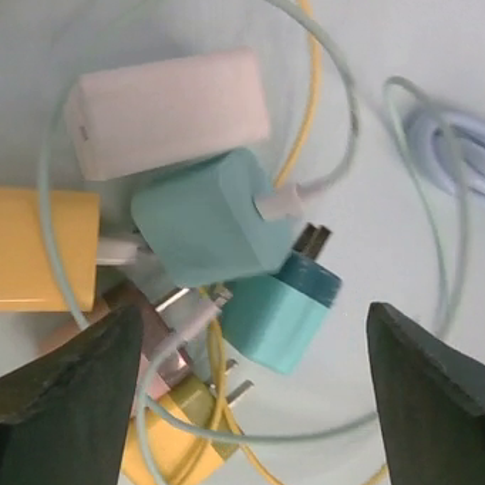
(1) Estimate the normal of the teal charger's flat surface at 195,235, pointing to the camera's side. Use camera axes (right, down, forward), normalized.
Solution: [-0.30, 0.44, -0.85]
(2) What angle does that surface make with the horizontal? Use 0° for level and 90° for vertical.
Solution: 45 deg
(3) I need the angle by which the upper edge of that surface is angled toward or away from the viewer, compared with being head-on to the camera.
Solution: toward by 28 deg
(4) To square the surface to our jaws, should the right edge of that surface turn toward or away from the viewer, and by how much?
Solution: turn it away from the viewer by 16 deg
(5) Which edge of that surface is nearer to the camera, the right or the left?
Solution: right
